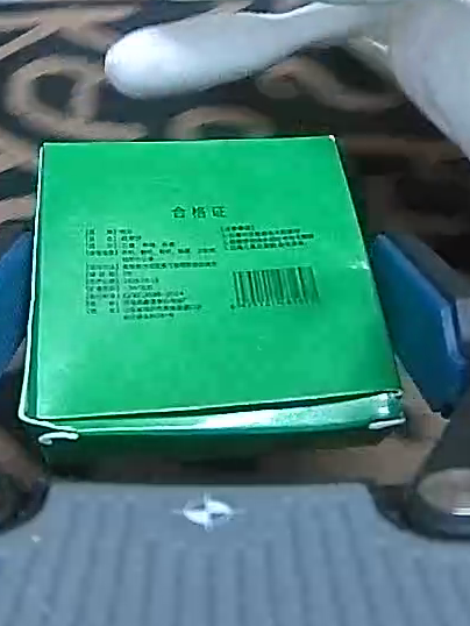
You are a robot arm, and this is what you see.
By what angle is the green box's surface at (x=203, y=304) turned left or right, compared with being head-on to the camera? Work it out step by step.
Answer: Normal (right, down, forward): [0.05, -0.48, -0.87]
Result: 2 degrees right
